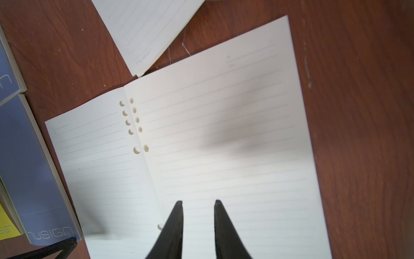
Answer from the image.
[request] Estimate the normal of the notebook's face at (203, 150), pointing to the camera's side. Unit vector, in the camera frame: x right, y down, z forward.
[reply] [-0.24, 0.20, -0.95]
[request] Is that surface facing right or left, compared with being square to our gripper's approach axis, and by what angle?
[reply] Left by 16 degrees.
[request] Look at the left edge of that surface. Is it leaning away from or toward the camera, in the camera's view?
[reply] Away from the camera.
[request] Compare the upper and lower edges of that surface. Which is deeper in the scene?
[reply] The lower edge.
